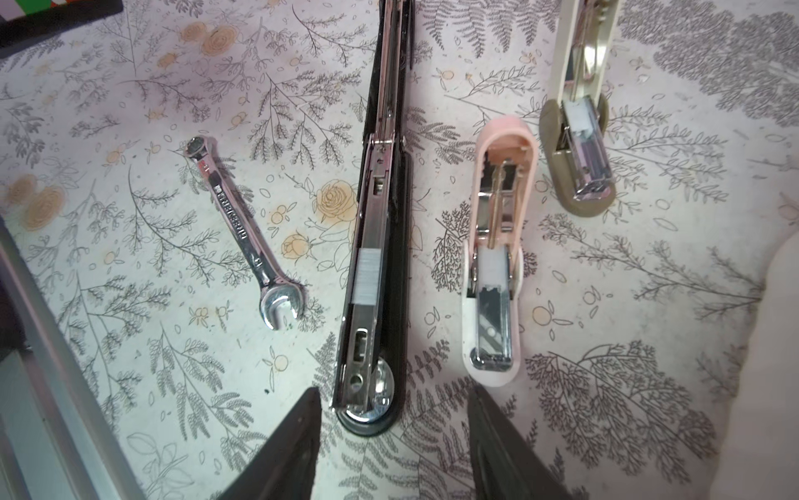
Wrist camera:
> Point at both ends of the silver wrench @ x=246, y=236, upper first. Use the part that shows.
x=191, y=138 and x=294, y=320
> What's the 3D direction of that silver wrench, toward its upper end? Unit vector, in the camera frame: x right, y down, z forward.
(-0.62, -0.72, 0.32)
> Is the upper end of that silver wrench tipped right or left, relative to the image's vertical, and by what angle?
30 deg left
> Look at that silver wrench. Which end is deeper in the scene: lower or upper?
Upper
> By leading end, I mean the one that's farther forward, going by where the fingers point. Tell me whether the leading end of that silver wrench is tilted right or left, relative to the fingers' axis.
Left
